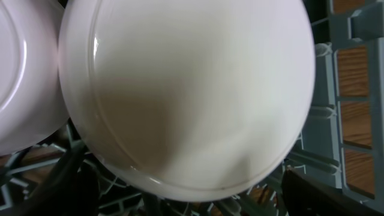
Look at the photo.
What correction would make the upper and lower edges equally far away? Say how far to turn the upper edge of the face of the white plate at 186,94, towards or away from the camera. turn it away from the camera by 1°
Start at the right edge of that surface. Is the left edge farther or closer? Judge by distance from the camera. closer
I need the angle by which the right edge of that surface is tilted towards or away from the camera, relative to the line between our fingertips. away by 20°
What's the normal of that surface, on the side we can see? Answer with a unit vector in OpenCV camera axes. x=0.34, y=0.08, z=-0.94
